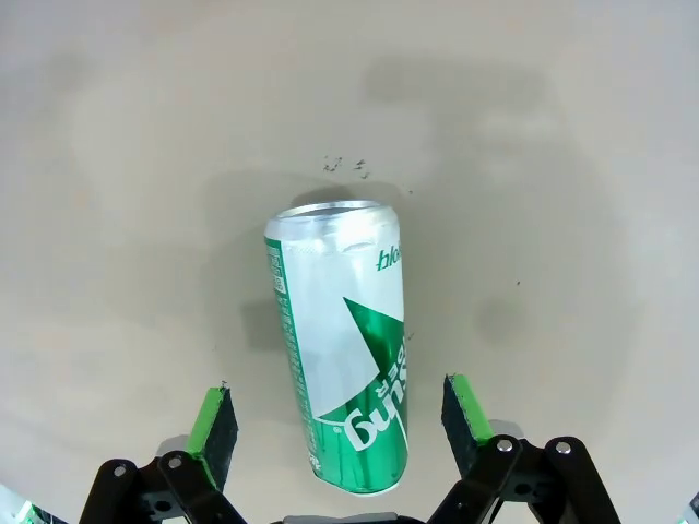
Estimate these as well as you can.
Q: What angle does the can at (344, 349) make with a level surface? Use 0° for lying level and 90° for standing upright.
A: 1 deg.
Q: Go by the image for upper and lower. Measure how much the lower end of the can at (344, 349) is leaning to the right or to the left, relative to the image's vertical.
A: 7 deg to the right.
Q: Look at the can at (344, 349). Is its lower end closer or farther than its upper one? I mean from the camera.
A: Farther.
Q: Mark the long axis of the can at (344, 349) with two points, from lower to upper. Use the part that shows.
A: (362, 495) and (328, 202)
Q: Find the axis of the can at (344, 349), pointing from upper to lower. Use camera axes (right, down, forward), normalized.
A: [0.10, 0.95, 0.28]
